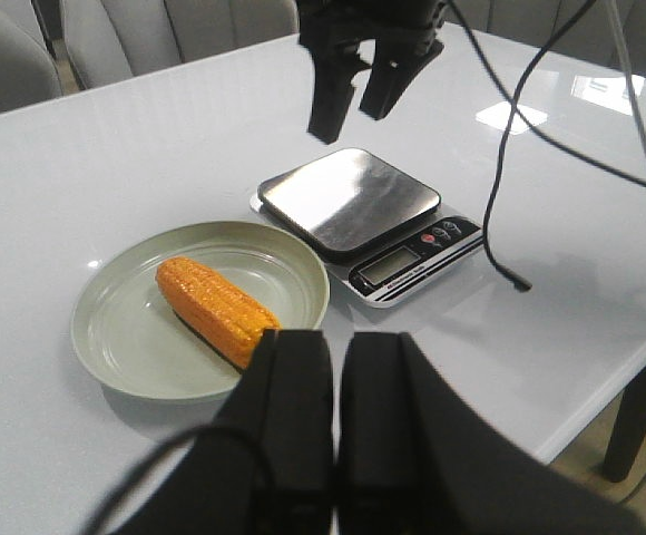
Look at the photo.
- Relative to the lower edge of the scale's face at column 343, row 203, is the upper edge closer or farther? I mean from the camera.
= farther
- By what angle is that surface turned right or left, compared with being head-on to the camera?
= 2° left
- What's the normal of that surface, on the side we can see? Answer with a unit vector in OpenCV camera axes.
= (-0.04, -0.76, -0.65)
